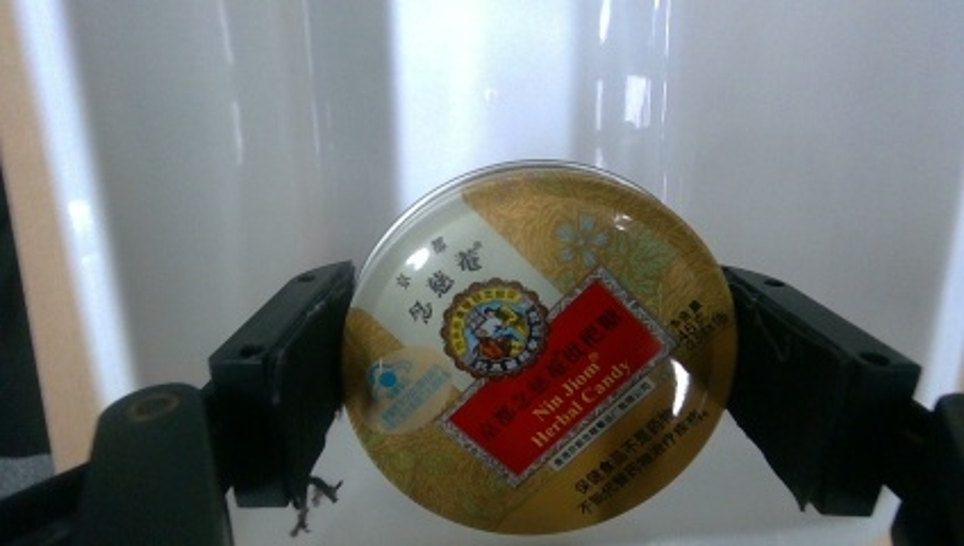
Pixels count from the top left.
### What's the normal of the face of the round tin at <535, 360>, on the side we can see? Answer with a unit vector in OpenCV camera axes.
[0.02, 0.23, -0.97]

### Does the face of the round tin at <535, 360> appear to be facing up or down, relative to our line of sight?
Down

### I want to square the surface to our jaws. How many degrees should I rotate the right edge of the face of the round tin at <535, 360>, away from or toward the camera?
Turn it 1 degree toward the camera

